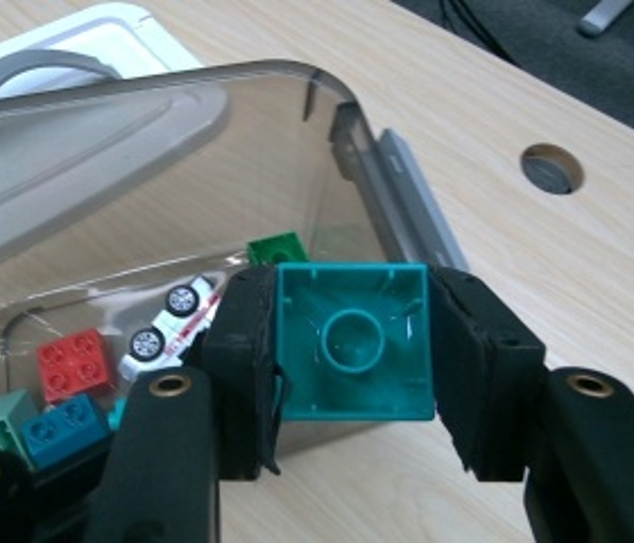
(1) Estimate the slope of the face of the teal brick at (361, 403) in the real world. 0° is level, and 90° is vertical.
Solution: 13 degrees
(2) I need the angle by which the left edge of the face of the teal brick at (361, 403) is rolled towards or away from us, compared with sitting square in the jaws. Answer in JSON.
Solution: {"direction": "away", "degrees": 2}
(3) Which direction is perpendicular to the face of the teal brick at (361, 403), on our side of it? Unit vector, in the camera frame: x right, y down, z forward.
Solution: [-0.02, -0.27, -0.96]
